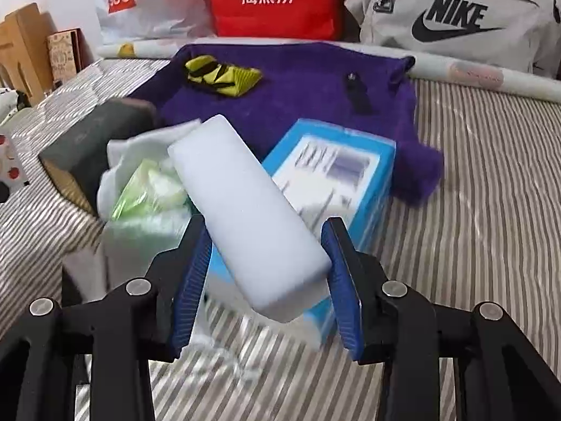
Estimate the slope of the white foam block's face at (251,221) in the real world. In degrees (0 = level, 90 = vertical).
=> 19°
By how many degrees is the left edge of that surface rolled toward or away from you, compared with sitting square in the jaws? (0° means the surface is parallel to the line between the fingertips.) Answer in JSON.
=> {"direction": "away", "degrees": 16}
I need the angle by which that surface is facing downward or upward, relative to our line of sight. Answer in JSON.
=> {"direction": "up", "degrees": 22}
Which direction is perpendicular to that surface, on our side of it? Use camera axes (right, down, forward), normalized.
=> [-0.23, -0.39, -0.89]
